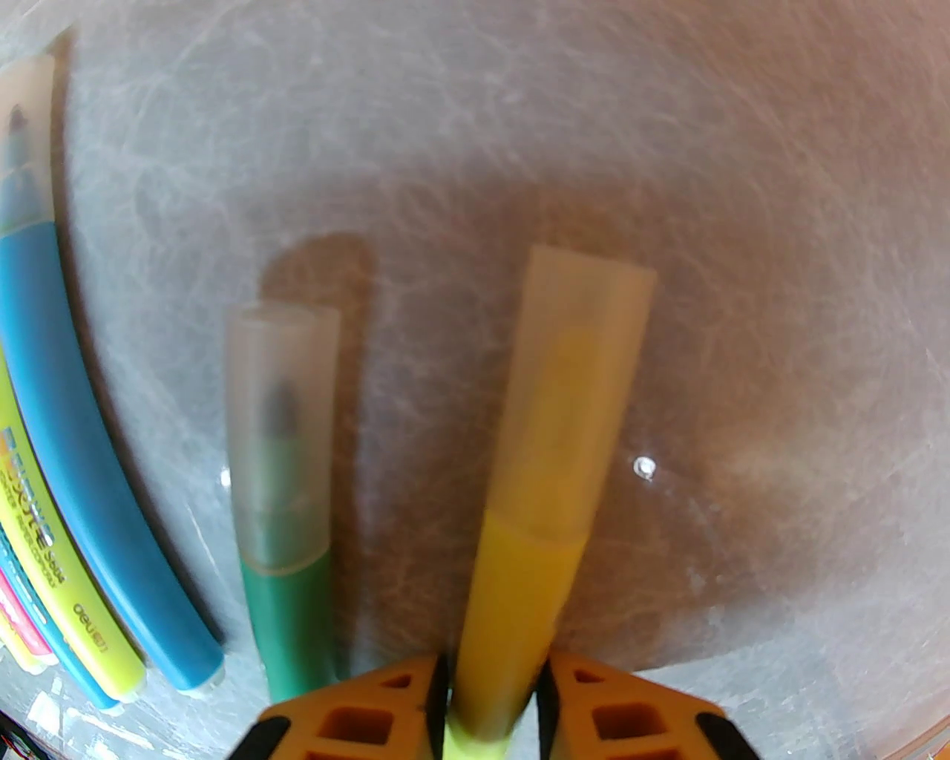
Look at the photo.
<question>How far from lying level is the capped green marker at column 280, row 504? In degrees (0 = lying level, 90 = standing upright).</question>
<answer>7 degrees</answer>
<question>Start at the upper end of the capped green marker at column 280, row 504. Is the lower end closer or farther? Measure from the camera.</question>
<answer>farther</answer>
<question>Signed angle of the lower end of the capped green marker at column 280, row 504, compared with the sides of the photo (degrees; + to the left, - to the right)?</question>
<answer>-3</answer>
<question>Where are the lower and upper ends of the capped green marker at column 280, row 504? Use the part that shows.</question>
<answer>column 303, row 700 and column 283, row 303</answer>
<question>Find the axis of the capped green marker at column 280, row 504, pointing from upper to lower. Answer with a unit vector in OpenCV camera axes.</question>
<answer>[-0.10, 0.98, 0.17]</answer>
